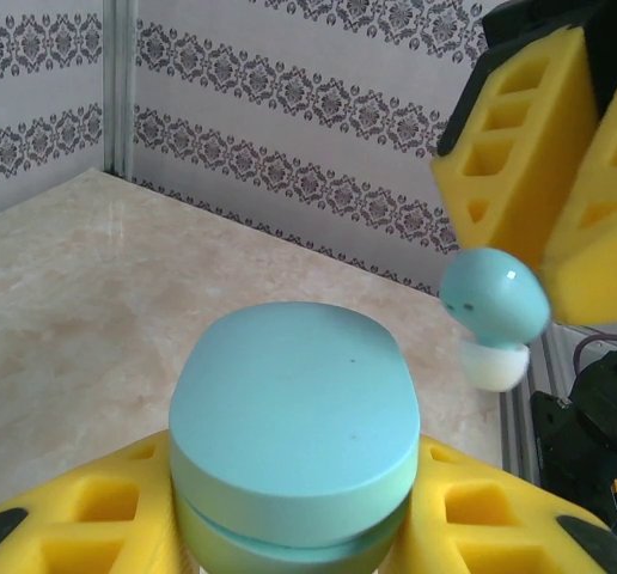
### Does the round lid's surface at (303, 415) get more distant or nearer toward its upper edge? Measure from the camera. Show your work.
Normal (right, down, forward): [0.05, -0.83, -0.55]
Result: more distant

